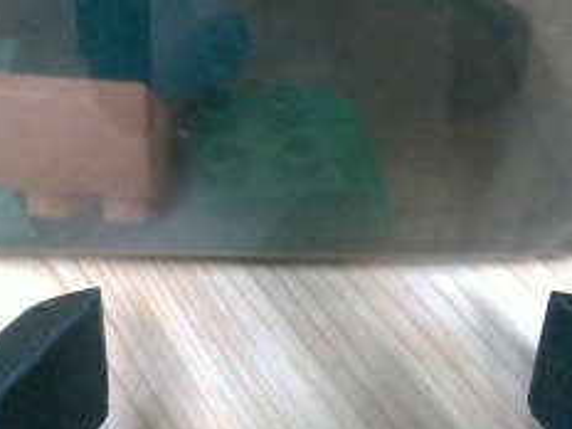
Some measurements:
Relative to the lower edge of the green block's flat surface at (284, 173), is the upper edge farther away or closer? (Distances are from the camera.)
Closer

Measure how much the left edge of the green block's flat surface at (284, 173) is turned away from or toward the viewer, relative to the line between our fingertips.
Toward by 1 deg

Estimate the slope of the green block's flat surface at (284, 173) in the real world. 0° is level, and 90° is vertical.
84 deg

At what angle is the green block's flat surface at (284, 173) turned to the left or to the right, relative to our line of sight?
Right by 4 deg

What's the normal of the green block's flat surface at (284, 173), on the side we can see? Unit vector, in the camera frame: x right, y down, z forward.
x=0.04, y=0.84, z=-0.55

